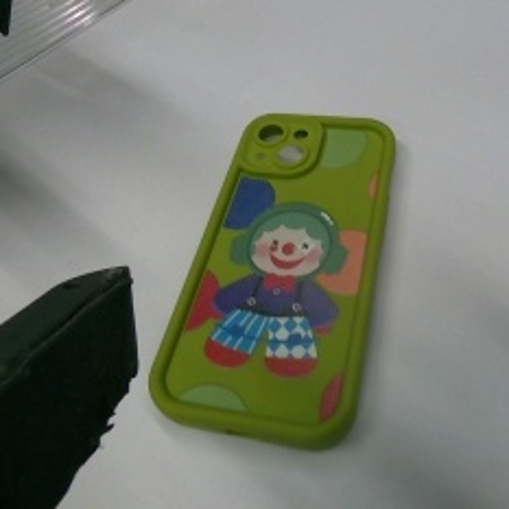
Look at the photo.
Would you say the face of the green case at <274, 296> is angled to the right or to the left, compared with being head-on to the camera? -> to the left
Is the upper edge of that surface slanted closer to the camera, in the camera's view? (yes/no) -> no
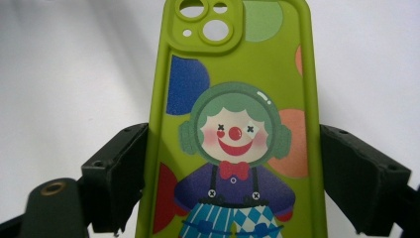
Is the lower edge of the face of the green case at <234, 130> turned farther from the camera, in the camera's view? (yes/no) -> no
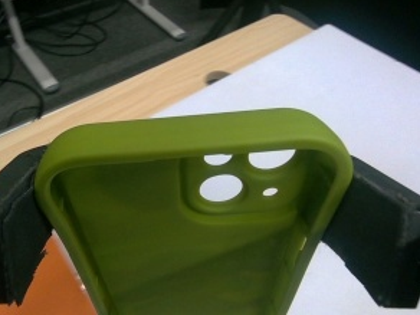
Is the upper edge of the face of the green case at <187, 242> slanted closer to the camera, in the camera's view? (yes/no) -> yes
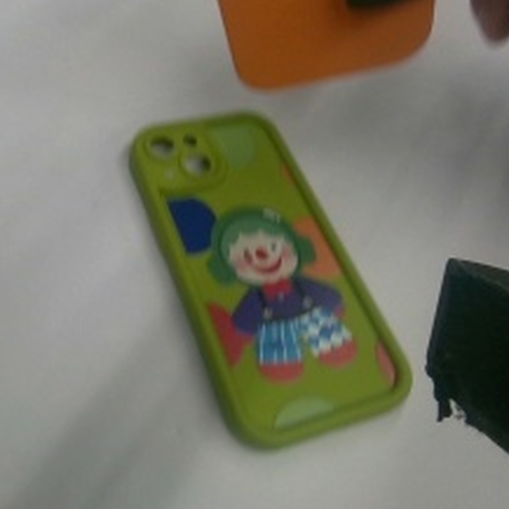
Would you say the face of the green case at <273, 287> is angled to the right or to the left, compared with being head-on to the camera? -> to the right
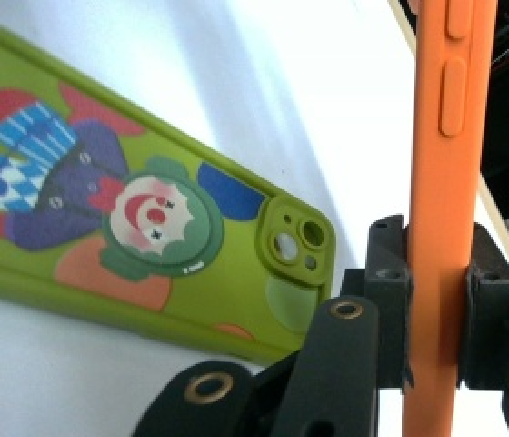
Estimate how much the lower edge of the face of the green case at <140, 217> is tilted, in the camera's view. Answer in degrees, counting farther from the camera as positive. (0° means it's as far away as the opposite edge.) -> -23
